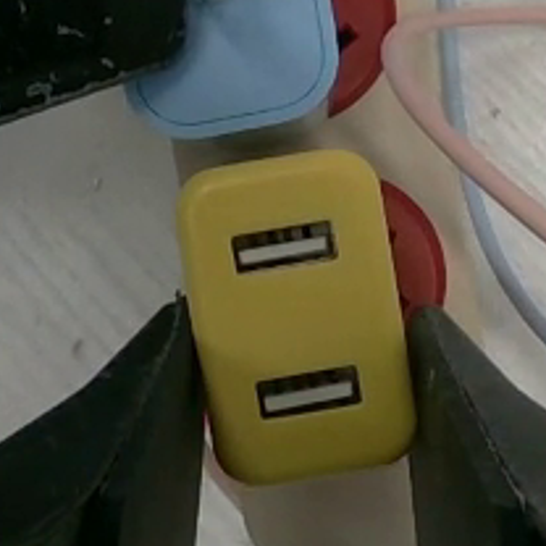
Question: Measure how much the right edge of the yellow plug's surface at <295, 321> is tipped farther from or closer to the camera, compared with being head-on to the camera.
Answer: 0°

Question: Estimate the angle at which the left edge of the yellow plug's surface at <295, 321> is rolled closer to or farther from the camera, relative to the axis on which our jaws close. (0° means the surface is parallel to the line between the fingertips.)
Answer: 2° closer

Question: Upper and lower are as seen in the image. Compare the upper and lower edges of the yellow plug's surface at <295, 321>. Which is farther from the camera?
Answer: lower

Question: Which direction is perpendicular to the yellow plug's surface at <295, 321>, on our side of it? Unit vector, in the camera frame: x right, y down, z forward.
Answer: [-0.02, 0.09, -1.00]

